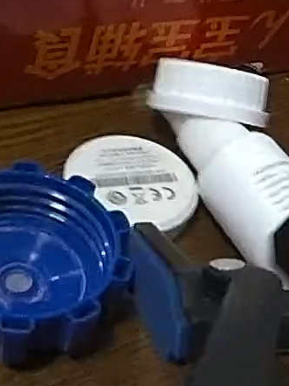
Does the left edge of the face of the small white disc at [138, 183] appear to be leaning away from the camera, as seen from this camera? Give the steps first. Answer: Normal (right, down, forward): x=0.23, y=-0.67, z=-0.71
Result: No.
